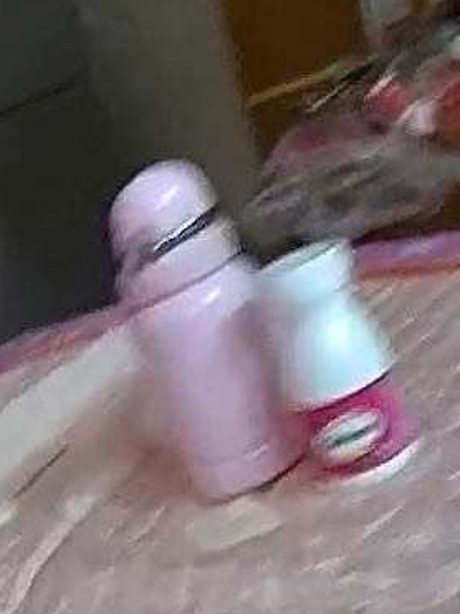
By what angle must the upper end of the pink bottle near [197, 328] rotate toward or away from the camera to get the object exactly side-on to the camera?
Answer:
turn it 8° away from the camera
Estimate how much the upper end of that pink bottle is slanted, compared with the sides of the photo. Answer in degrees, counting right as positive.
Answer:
-16
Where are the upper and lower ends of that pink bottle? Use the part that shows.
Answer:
[156, 164] and [247, 492]
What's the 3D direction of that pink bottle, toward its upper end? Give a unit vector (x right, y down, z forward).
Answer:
(-0.30, -0.95, -0.12)
